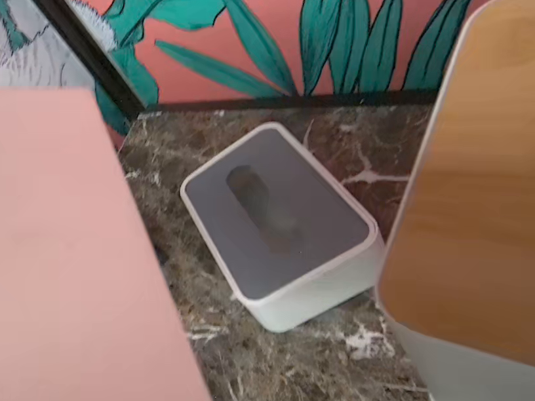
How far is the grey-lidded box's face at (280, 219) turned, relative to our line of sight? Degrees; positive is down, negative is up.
-33
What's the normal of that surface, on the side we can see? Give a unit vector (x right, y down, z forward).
x=-0.32, y=-0.55, z=-0.77
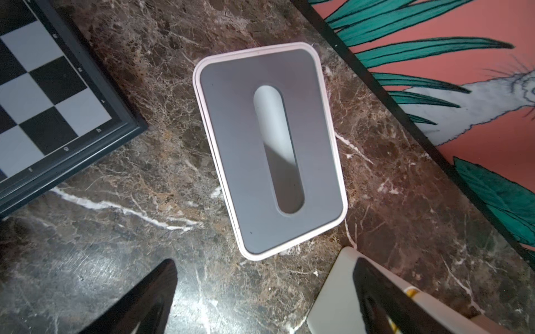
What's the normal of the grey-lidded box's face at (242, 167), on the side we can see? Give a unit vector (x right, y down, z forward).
x=0.30, y=0.07, z=-0.95
